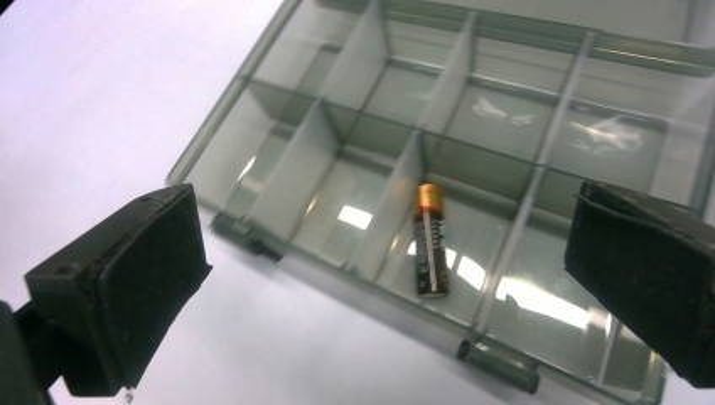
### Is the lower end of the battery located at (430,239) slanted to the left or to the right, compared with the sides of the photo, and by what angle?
1° right

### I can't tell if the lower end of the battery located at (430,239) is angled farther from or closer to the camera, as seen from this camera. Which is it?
Closer

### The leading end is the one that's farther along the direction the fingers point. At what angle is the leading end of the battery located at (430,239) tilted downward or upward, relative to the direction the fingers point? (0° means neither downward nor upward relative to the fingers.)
57° up

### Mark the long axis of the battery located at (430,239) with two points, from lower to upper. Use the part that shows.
(431,296) and (428,184)

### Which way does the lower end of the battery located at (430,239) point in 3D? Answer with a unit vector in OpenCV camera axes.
x=-0.03, y=0.97, z=-0.26

